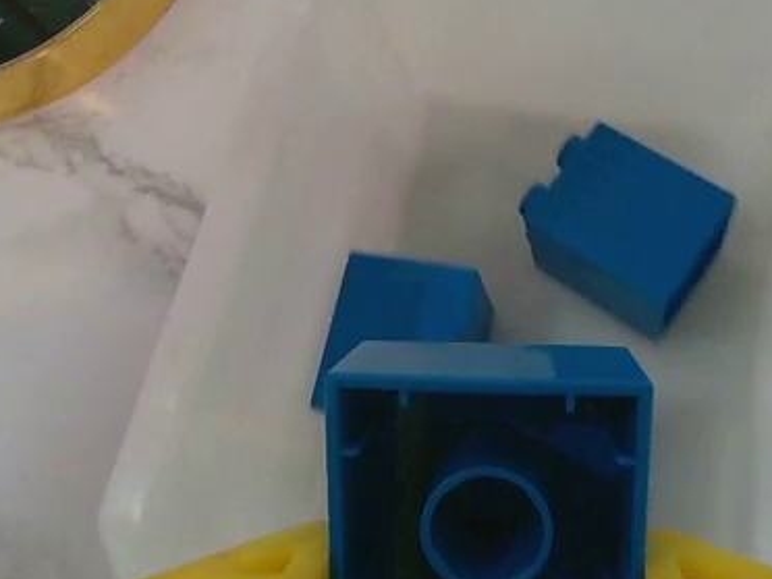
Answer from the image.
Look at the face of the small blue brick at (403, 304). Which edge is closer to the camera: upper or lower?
lower
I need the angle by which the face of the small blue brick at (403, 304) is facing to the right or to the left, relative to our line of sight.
left by 14 deg
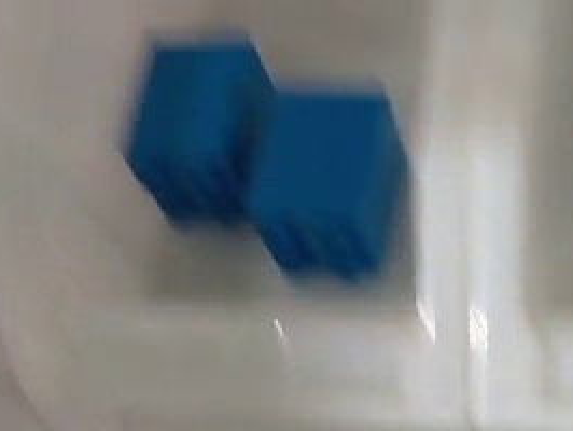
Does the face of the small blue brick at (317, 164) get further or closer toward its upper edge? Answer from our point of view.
further
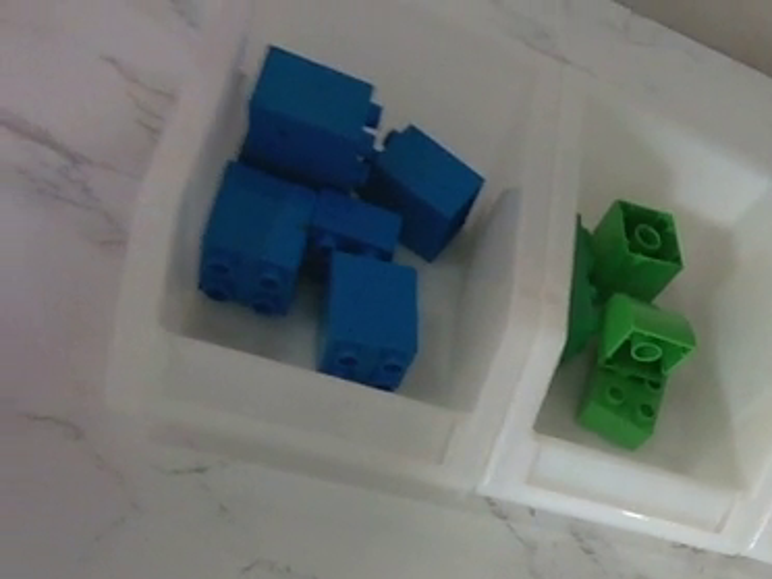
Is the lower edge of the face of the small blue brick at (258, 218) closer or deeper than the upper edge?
closer
